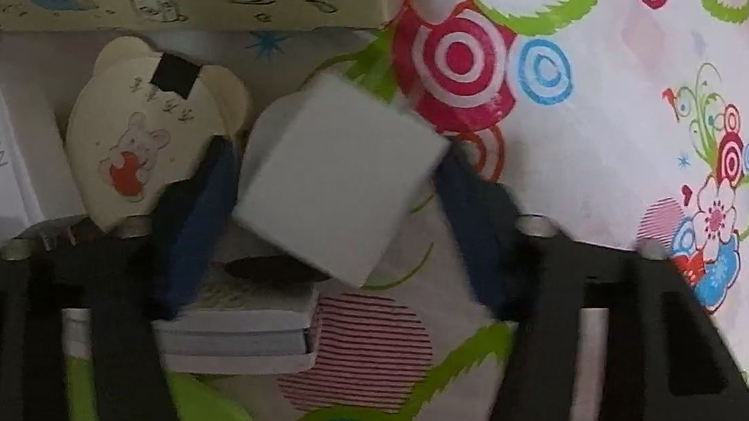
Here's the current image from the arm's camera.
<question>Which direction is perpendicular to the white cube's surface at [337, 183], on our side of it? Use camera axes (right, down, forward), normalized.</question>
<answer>x=0.14, y=0.12, z=-0.98</answer>
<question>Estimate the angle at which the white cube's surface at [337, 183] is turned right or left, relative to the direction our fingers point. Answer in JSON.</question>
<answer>{"direction": "right", "degrees": 3}</answer>
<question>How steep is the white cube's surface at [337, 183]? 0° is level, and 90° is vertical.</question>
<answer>4 degrees.</answer>
